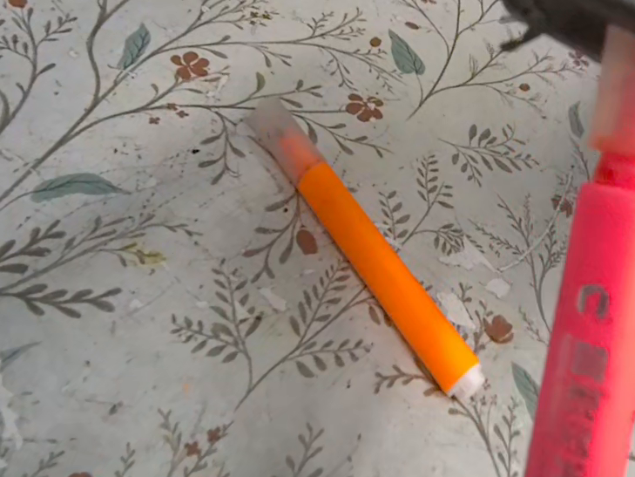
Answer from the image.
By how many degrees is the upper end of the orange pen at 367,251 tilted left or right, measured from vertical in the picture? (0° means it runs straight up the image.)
36° left
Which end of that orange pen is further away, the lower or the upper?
The upper end
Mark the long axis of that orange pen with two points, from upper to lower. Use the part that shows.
260,105 and 473,395
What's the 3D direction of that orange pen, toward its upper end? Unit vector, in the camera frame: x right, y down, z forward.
[-0.55, -0.73, 0.40]
